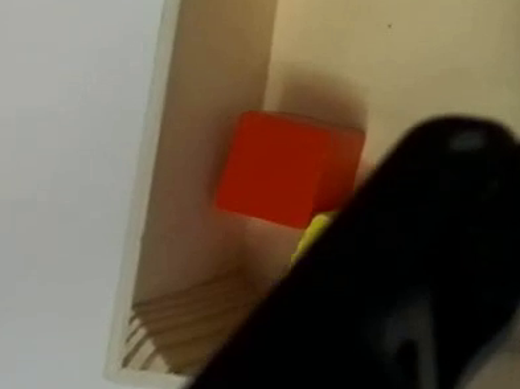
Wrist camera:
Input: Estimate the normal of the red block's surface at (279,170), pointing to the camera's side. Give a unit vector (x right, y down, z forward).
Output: [-0.32, 0.01, -0.95]
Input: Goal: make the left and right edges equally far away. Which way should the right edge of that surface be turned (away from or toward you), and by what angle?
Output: Turn it away from me by 18°.
